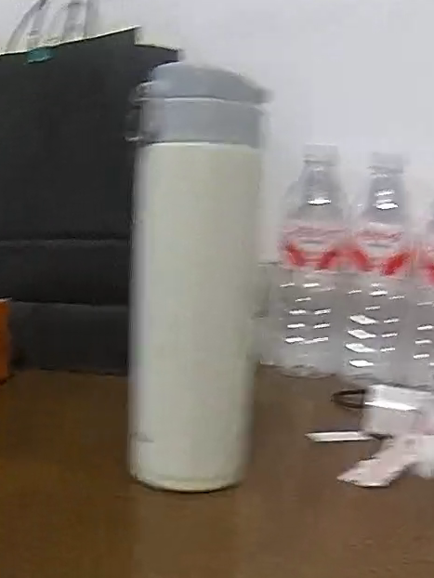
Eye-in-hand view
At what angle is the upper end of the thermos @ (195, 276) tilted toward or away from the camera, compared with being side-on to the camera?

Toward by 7°.

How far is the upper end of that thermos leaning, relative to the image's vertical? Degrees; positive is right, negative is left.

2

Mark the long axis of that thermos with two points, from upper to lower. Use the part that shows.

(202, 63) and (190, 493)

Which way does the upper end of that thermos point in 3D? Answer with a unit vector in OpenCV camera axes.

[0.04, -0.99, -0.14]

